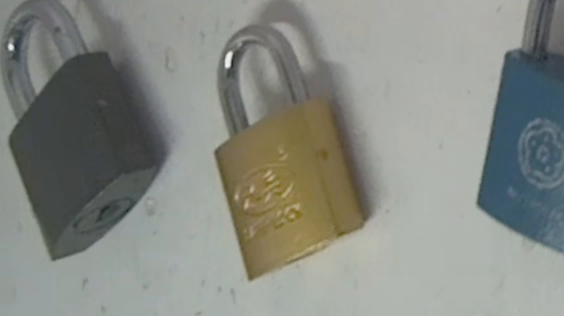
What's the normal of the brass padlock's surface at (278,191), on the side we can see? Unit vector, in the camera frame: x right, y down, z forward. x=-0.67, y=0.14, z=-0.72
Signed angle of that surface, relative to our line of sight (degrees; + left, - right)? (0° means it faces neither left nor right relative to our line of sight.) 43
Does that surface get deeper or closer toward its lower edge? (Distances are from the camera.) deeper
